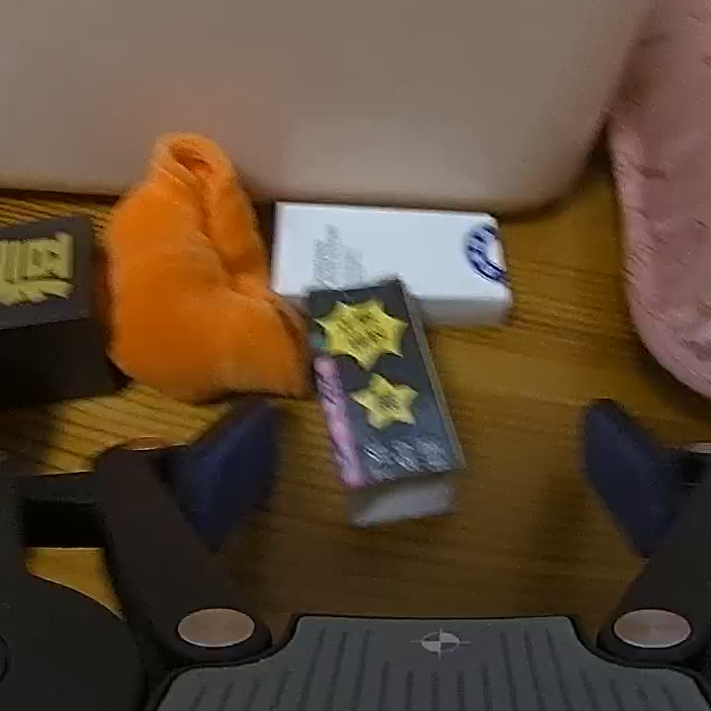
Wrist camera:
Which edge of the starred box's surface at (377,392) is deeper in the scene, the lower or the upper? Upper.
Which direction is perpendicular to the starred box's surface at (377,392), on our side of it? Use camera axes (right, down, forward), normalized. x=0.05, y=-0.57, z=-0.82
